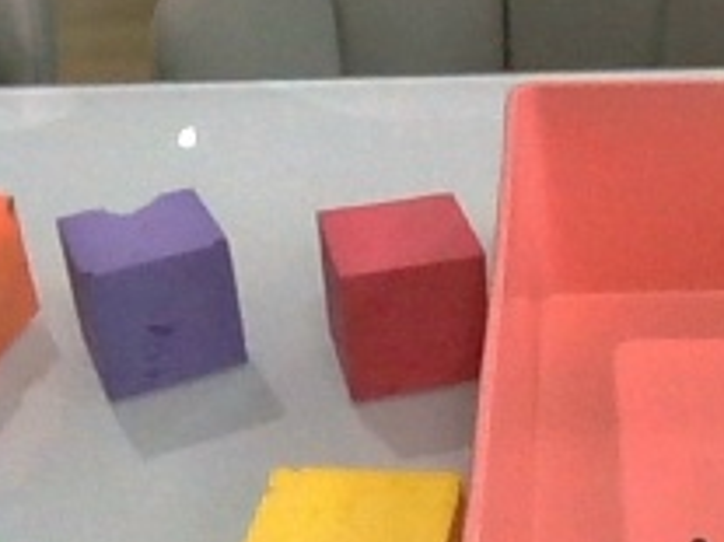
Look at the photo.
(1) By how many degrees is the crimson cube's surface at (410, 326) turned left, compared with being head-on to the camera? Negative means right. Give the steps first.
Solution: Normal (right, down, forward): [0.15, 0.51, -0.84]
Result: -12
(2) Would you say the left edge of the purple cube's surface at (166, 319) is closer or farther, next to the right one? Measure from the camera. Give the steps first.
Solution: Normal (right, down, forward): [0.36, 0.50, -0.79]
Result: closer
